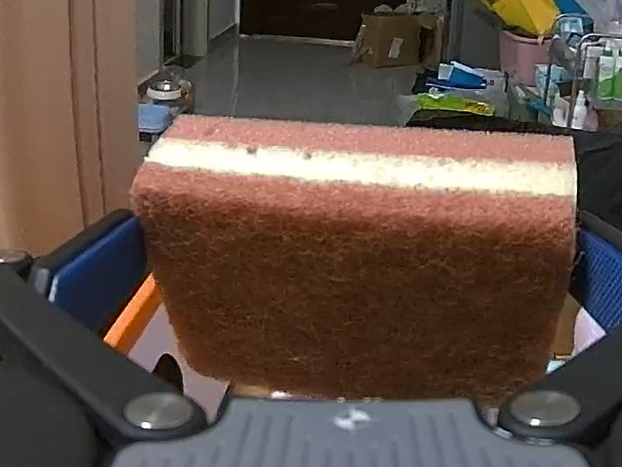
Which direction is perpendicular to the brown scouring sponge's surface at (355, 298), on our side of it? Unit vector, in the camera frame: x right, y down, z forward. x=-0.25, y=0.60, z=-0.76
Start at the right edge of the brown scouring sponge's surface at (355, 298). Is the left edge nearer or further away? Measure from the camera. further away
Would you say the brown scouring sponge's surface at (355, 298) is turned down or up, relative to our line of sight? down
